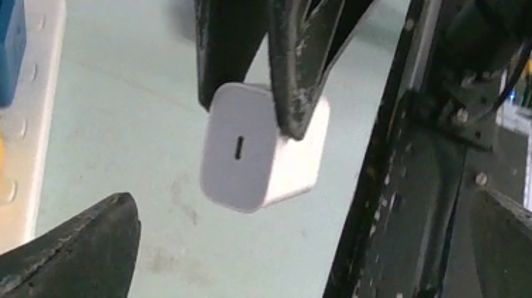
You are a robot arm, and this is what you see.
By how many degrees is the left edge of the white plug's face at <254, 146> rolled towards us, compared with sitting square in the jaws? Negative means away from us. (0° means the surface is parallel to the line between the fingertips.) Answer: -21
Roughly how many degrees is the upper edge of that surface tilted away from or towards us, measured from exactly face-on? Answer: towards us by 9°
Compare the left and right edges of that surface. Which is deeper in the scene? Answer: the left edge
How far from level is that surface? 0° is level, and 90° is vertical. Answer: 55°
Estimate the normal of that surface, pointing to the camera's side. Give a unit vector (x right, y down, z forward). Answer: x=-0.42, y=0.14, z=-0.90
